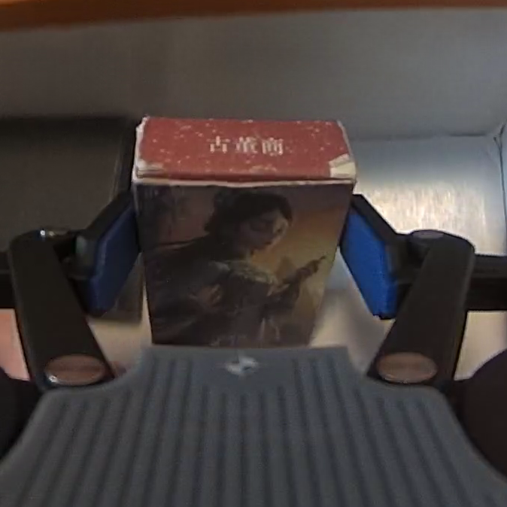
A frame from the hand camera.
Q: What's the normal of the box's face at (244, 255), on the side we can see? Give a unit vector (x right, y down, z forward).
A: x=0.05, y=0.74, z=-0.67
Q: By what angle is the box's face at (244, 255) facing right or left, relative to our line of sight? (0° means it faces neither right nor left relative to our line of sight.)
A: 3 degrees right
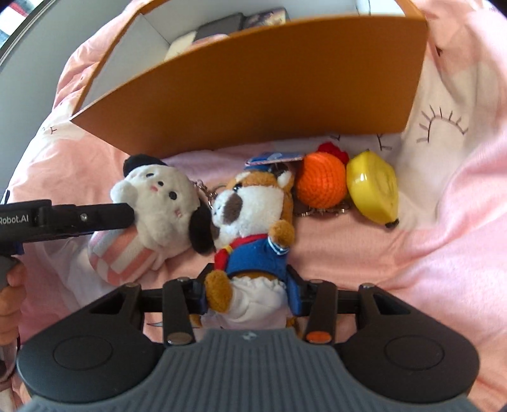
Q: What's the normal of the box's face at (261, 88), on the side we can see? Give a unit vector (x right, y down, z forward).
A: x=-0.07, y=0.97, z=-0.25
